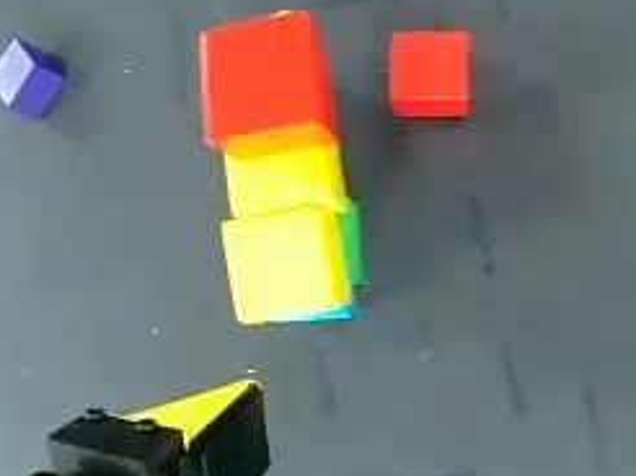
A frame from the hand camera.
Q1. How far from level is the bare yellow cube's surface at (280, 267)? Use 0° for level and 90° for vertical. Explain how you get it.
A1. Normal (right, down, forward): (-0.24, -0.02, -0.97)
Up: (-0.24, -0.03, -0.97)
Result: 1 degree.

